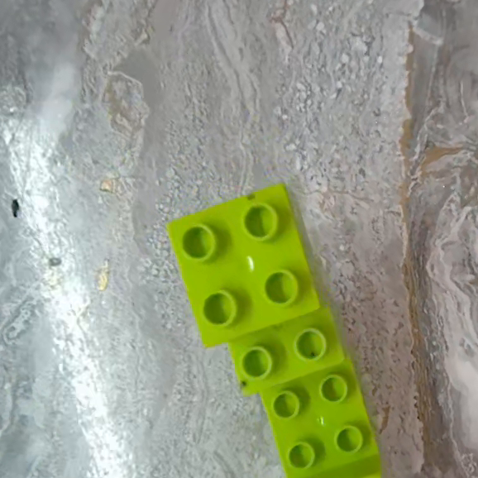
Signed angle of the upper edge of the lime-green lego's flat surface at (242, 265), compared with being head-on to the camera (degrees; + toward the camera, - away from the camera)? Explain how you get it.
Normal (right, down, forward): (-0.21, -0.08, -0.97)
Result: -2
